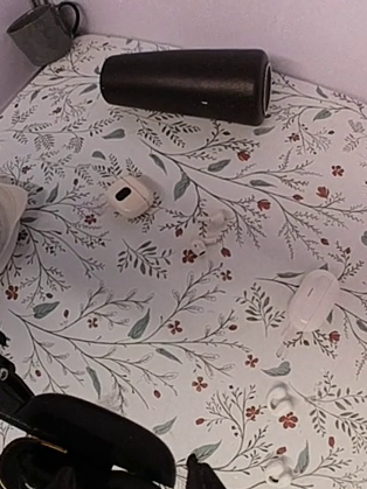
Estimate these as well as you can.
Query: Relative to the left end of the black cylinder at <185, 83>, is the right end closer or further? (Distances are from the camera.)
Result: closer
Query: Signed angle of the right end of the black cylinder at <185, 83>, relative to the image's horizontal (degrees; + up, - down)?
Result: -4
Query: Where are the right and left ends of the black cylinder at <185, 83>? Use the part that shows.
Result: <270, 91> and <100, 79>
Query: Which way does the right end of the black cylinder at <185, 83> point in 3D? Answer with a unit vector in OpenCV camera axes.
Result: (0.92, 0.23, -0.33)
